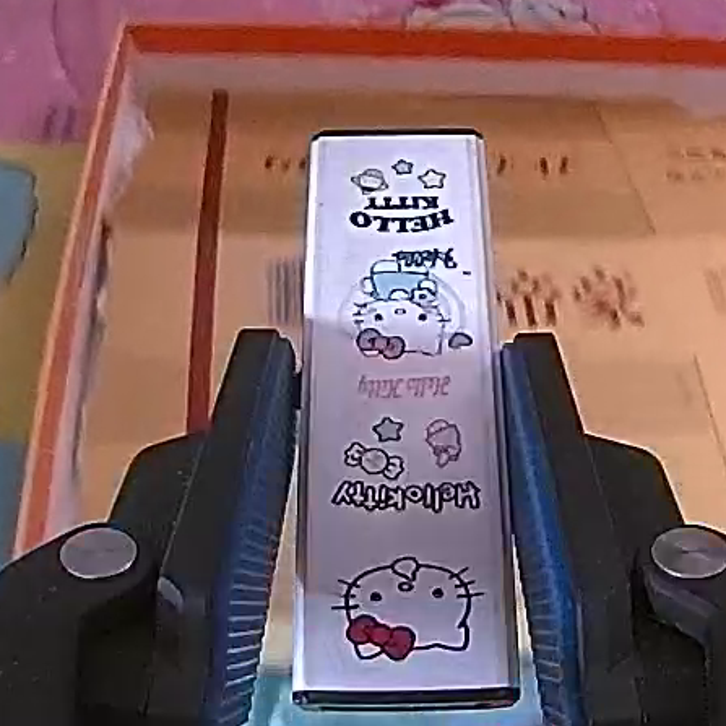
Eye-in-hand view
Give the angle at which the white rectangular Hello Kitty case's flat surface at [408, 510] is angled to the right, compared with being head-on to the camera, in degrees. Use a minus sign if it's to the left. 4
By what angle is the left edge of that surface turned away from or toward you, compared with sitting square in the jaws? 3 degrees toward.
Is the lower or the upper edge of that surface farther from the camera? Upper.
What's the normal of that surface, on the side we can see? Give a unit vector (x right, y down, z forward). [0.03, -0.35, -0.94]
